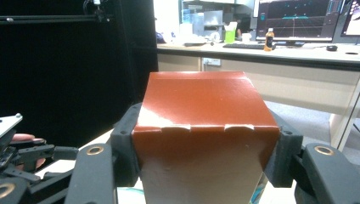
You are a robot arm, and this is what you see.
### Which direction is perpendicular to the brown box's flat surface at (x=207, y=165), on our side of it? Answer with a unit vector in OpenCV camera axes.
(0.02, 0.54, -0.84)

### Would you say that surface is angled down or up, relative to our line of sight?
down

